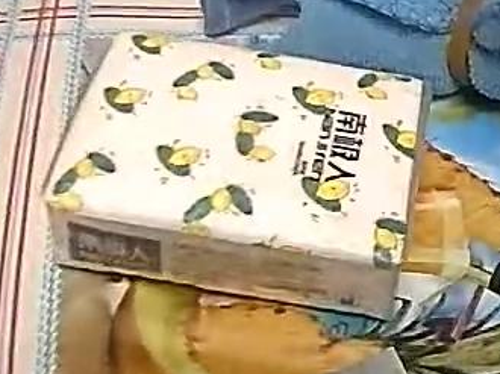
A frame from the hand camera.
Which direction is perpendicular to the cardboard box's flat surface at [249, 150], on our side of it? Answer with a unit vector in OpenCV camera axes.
[0.04, -0.67, -0.74]
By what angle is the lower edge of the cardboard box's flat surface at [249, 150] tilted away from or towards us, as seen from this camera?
45 degrees towards us
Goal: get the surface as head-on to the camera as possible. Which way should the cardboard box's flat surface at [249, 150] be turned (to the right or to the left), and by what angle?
turn it 3 degrees to the left
